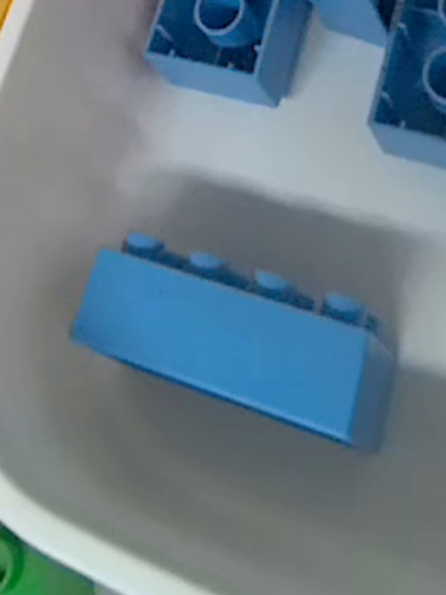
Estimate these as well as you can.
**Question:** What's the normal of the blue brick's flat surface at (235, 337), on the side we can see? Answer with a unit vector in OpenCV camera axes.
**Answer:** x=-0.32, y=-0.19, z=-0.93

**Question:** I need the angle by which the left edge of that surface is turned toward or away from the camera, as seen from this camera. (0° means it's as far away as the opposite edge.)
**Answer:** away by 18 degrees

